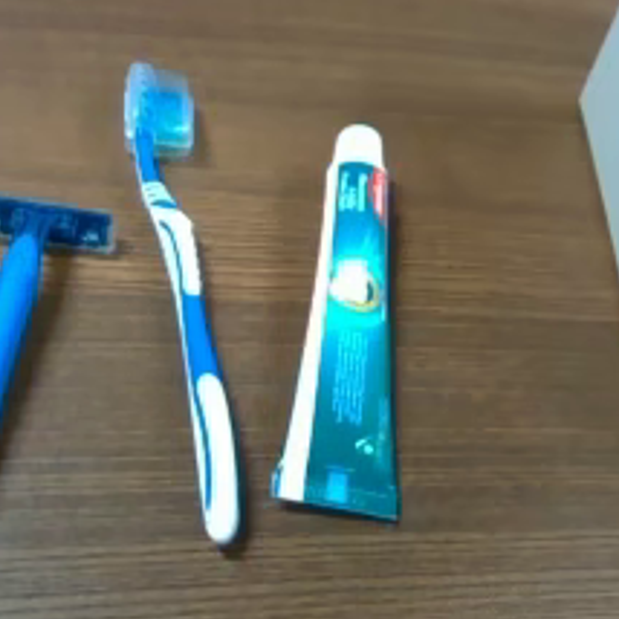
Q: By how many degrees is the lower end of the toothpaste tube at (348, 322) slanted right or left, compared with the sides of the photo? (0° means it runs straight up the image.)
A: 3° left
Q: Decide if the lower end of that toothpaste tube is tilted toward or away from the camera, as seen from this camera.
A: toward
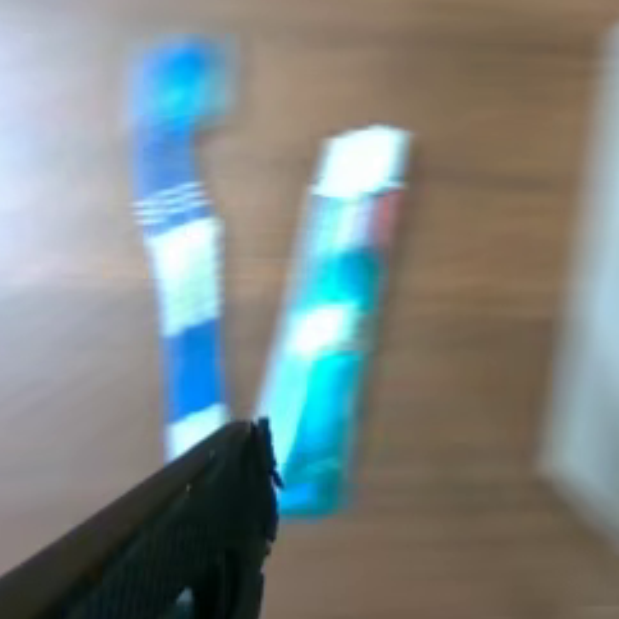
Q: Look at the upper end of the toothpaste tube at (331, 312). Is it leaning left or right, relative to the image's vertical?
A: right
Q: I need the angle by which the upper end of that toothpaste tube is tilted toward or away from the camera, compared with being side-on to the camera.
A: 5° toward
